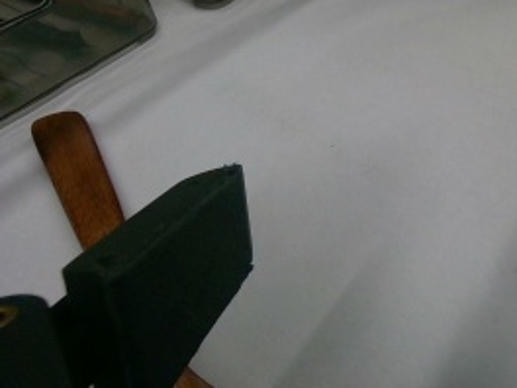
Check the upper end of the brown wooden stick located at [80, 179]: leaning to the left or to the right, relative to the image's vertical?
To the left
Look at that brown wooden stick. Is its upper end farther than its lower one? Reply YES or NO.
YES
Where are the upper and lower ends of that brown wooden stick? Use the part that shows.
[52, 113] and [106, 241]
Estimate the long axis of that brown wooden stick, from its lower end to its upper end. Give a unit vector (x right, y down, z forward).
[-0.45, -0.71, 0.55]
